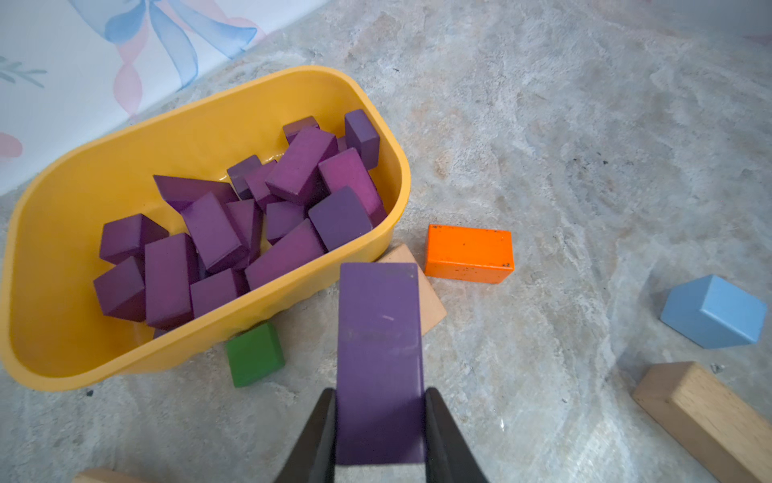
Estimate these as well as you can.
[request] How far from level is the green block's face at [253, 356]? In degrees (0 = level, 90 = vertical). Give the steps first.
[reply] Normal (right, down, forward): x=-0.01, y=-0.40, z=-0.92
Up: x=-0.02, y=-0.43, z=-0.90
Result: 2°
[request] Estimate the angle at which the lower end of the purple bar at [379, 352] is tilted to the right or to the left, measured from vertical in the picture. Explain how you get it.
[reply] Ends: lower [380, 464]; upper [378, 263]
Result: 0°
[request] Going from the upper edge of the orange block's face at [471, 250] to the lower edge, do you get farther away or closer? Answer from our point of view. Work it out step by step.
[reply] Normal (right, down, forward): x=-0.02, y=-0.42, z=-0.91
Result: closer
